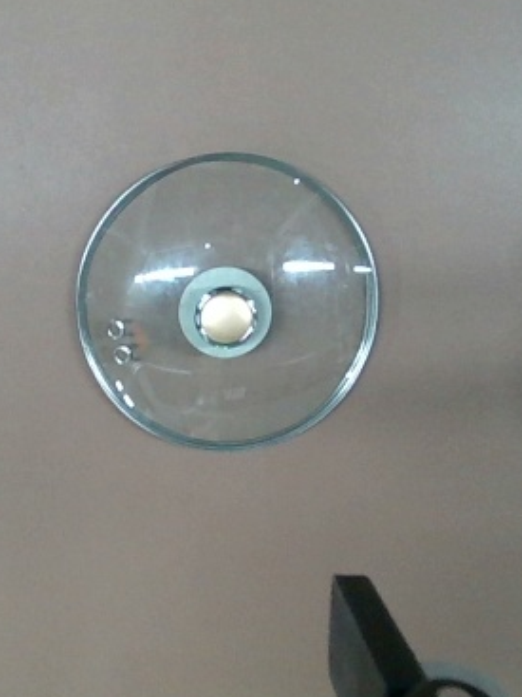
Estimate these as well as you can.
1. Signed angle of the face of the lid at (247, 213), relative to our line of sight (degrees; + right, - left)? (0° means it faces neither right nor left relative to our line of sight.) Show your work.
Normal (right, down, forward): x=0.09, y=0.18, z=-0.98
Result: 4
